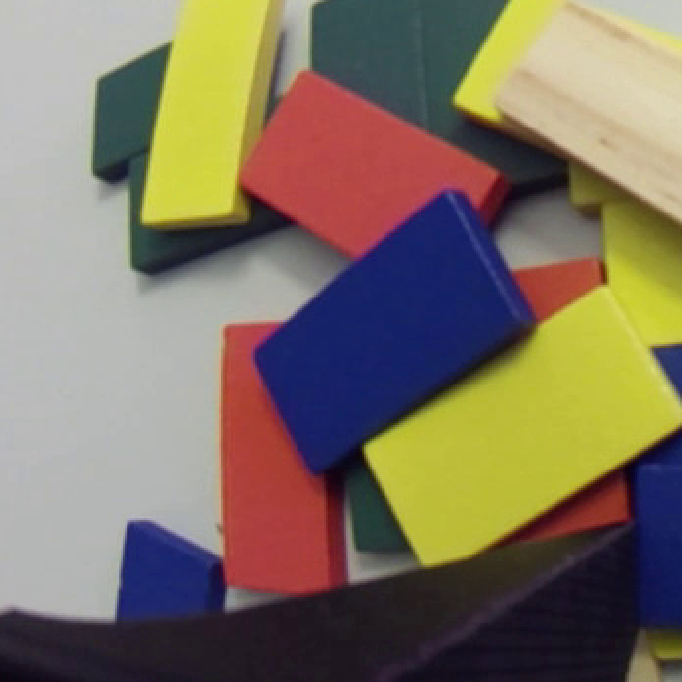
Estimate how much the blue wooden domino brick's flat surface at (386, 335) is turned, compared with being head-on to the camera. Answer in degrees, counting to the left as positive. 32
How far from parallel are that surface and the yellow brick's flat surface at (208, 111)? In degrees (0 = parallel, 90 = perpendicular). 12°.
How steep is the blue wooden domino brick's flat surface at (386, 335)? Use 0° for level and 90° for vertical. 12°.
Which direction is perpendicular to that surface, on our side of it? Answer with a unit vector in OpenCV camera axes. x=-0.57, y=0.08, z=-0.82
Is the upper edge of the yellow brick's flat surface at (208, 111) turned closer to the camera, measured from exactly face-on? No.
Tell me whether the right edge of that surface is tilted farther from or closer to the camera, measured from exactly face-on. Closer to the camera.
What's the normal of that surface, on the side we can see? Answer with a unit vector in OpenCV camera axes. x=-0.49, y=-0.10, z=-0.87
